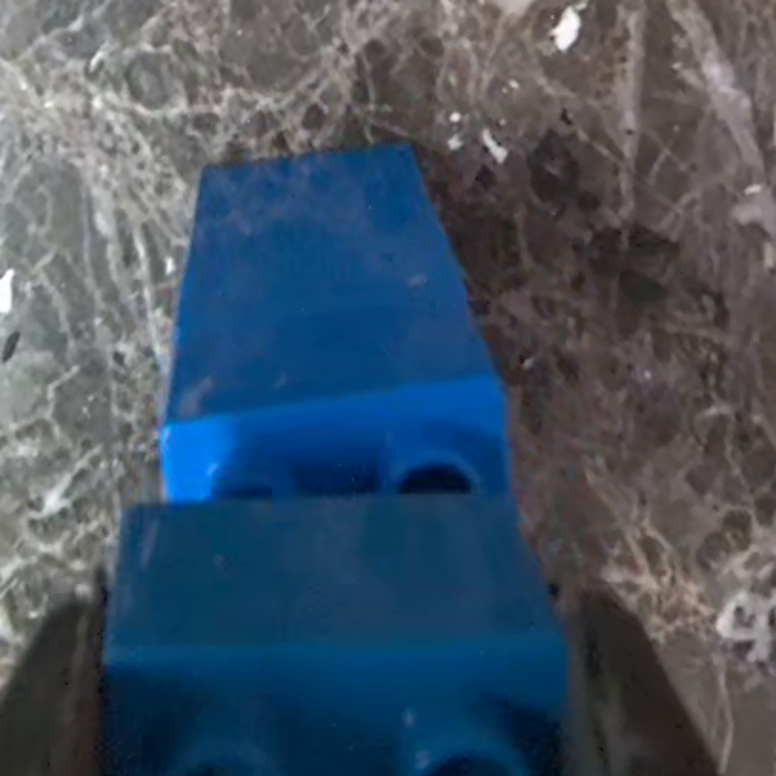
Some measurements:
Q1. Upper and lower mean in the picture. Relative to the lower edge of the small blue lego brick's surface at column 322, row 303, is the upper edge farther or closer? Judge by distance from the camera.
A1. farther

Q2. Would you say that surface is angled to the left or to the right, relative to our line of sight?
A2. to the left

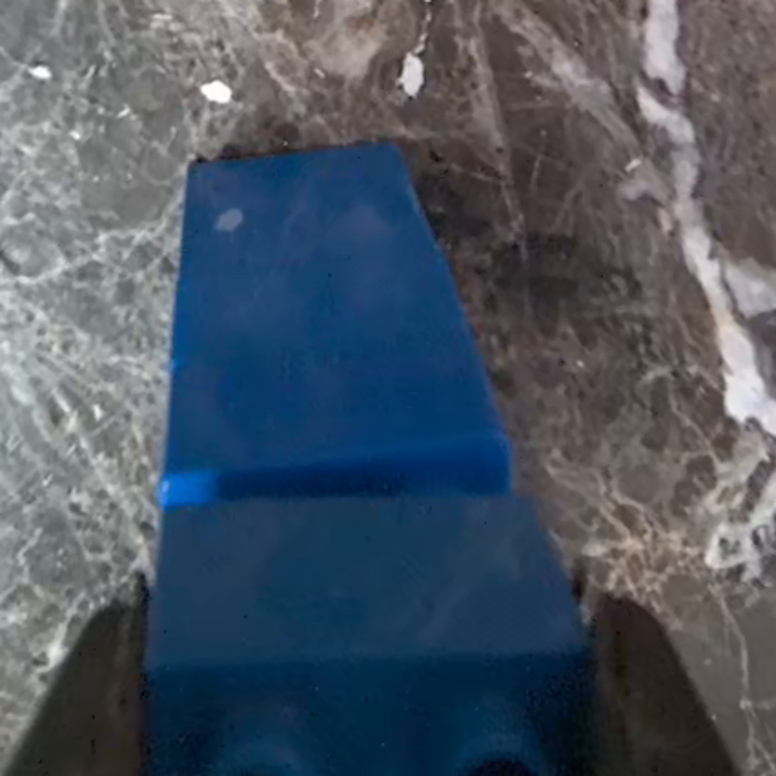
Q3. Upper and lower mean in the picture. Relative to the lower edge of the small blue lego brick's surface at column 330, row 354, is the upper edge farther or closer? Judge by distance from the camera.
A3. farther

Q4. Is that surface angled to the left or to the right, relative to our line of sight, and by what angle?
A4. to the left by 4 degrees

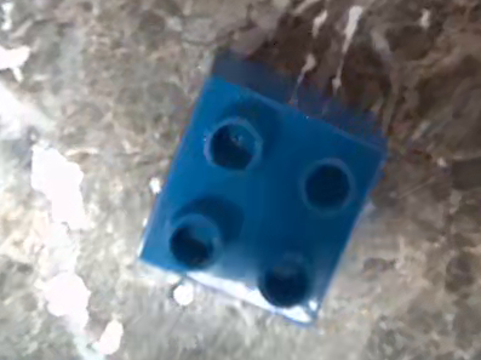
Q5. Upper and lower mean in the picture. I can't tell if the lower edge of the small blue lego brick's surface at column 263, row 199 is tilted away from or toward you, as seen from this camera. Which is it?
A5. away from me

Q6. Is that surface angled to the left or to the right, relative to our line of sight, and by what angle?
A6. to the left by 1 degree

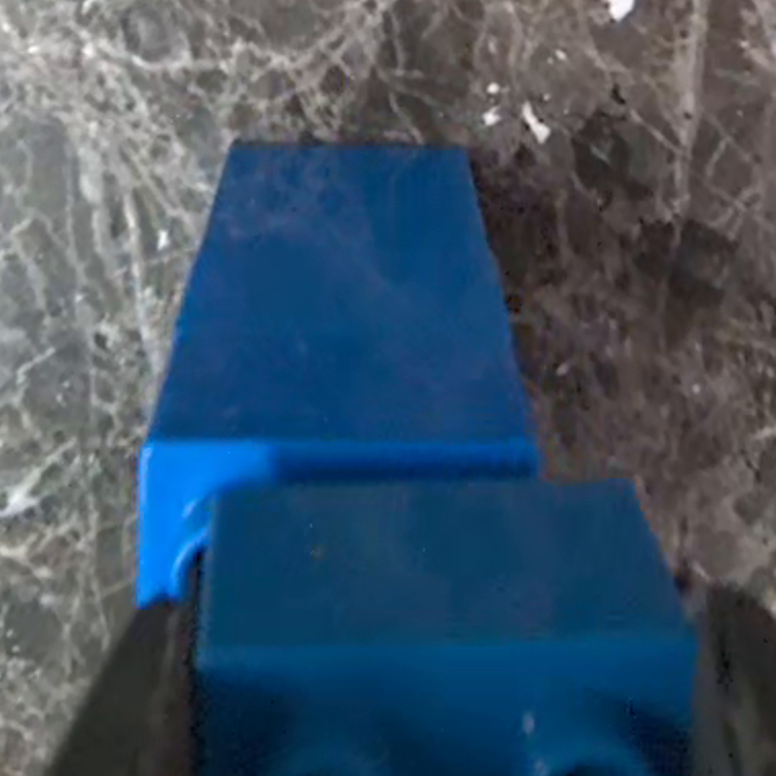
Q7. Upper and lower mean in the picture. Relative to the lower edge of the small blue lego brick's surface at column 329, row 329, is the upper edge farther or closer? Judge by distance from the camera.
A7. farther

